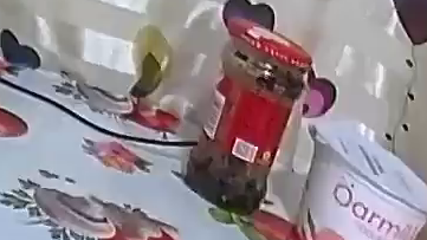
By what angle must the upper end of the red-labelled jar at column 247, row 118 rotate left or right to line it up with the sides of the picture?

Turn it left by 16 degrees.

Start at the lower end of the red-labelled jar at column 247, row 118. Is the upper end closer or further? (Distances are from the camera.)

Closer.

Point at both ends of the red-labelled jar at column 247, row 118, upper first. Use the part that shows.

column 271, row 29 and column 219, row 206

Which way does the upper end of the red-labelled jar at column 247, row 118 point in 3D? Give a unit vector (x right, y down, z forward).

x=0.32, y=-0.90, z=-0.29

